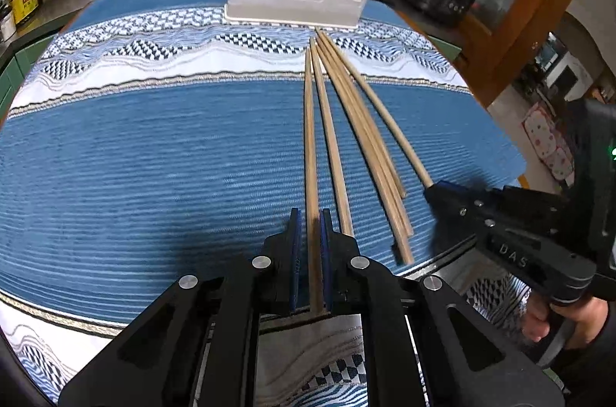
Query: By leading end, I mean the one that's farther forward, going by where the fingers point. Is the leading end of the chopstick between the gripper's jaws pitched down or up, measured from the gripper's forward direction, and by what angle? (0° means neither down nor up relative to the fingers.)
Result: up by 42 degrees
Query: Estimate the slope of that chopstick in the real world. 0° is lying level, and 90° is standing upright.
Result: 0 degrees
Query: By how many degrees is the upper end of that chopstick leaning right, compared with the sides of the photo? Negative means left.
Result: -2
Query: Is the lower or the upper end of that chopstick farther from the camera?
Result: the upper end
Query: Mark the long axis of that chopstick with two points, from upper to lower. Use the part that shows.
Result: 306,48 and 316,314
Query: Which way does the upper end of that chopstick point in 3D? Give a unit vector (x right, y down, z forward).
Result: [-0.03, -0.93, 0.37]
